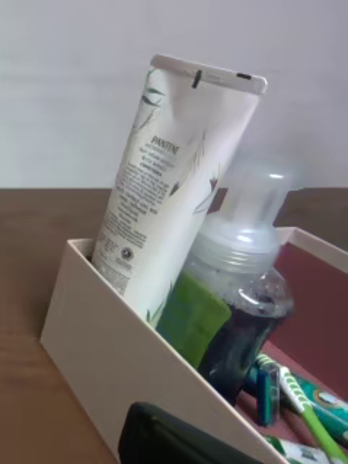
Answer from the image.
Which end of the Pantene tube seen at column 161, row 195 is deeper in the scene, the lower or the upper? Lower.
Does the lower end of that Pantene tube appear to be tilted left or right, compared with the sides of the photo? Left.
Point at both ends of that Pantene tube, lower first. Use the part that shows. column 123, row 314 and column 204, row 59
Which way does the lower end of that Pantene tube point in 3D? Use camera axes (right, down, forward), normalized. (-0.26, 0.93, 0.24)
